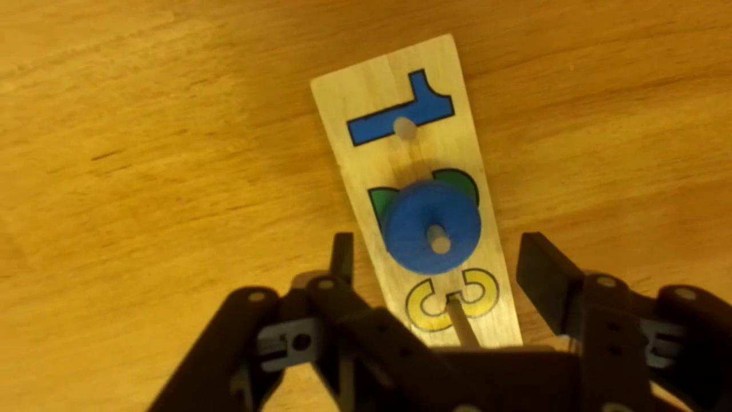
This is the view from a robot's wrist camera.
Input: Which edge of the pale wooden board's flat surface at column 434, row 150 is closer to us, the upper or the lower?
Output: Upper.
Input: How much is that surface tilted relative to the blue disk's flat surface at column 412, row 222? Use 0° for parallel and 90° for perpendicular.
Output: 2°.
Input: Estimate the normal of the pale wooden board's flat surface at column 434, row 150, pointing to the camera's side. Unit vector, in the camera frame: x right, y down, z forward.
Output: x=0.06, y=0.30, z=-0.95
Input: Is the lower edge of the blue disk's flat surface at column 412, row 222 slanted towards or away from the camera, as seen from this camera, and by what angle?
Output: Away by 19°.
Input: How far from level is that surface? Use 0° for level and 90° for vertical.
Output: 3°.
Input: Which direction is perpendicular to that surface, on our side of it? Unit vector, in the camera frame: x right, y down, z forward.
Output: x=0.02, y=0.29, z=-0.96
